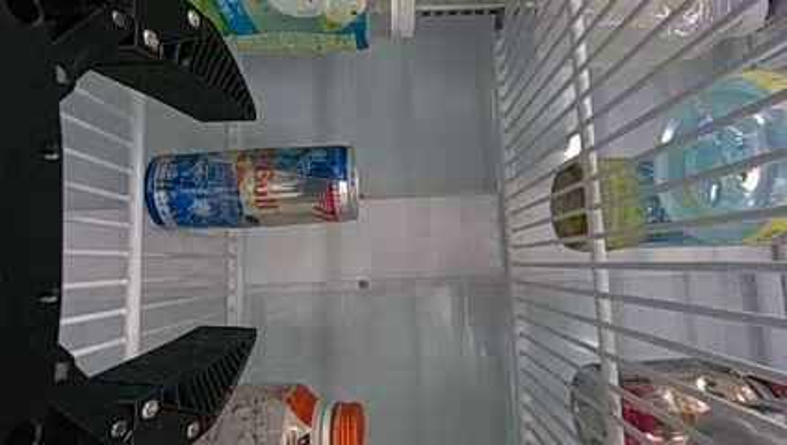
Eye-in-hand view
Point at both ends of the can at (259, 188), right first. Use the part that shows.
(357, 182) and (146, 195)
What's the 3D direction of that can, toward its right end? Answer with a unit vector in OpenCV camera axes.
[1.00, -0.06, 0.02]
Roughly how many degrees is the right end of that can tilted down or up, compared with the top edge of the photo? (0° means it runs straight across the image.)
up by 3°
